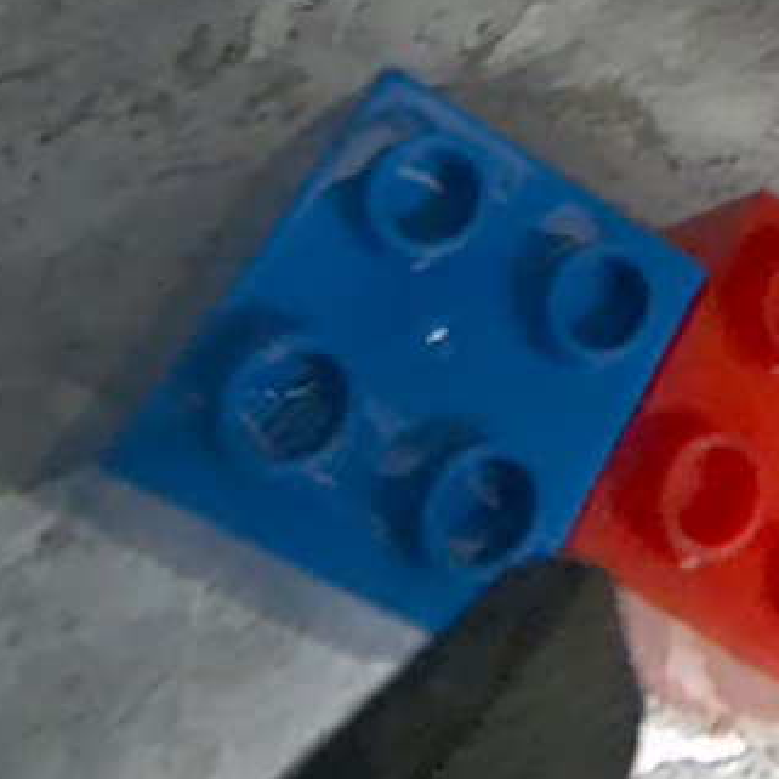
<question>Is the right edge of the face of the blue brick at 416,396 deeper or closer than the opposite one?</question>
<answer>Deeper.</answer>
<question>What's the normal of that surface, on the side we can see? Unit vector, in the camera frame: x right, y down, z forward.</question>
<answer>[0.22, -0.08, -0.97]</answer>
